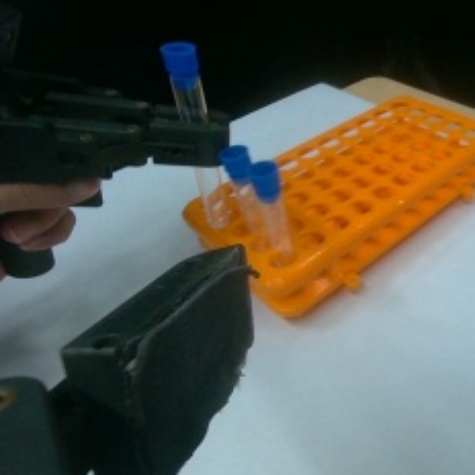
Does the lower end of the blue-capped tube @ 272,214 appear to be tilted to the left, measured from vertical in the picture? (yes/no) No
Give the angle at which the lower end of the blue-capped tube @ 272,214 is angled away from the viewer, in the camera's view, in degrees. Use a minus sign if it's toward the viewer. 45
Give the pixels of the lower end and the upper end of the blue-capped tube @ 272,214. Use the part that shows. 284,264 and 261,161
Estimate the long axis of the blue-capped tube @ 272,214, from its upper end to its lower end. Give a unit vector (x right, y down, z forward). (0.20, 0.66, 0.73)
